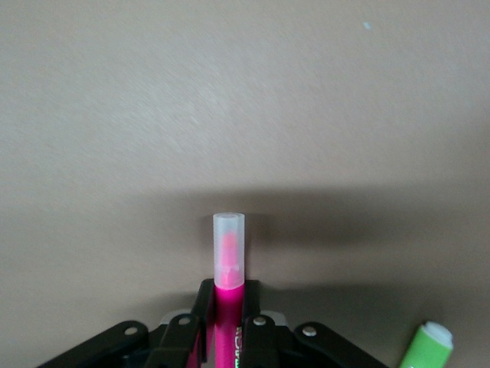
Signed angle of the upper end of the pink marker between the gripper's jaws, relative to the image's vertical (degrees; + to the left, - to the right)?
-1
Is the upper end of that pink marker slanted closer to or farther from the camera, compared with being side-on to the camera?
Closer
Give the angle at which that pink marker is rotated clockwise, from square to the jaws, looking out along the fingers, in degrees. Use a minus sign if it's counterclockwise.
2
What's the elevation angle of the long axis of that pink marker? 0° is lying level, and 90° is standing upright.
0°
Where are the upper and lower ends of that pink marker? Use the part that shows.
(229, 213) and (228, 367)
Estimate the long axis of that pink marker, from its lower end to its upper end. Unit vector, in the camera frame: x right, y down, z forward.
(0.02, -1.00, -0.08)
